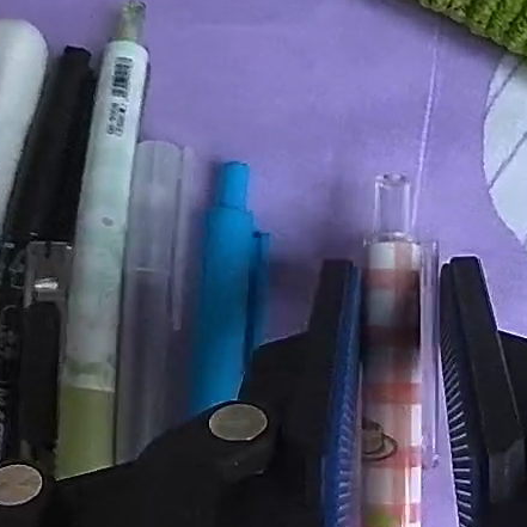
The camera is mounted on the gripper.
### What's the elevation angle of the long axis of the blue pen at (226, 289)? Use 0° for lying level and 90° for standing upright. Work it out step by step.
Ends: upper (236, 160); lower (219, 417)
Axis, lower to upper (right, down, forward): (0.06, -0.97, 0.24)
Up: (-0.24, -0.21, -0.95)
Result: 2 degrees

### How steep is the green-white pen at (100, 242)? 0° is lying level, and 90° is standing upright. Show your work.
Ends: upper (138, 4); lower (82, 480)
Axis, lower to upper (right, down, forward): (0.06, -0.98, 0.20)
Up: (-0.24, -0.21, -0.95)
Result: 0 degrees

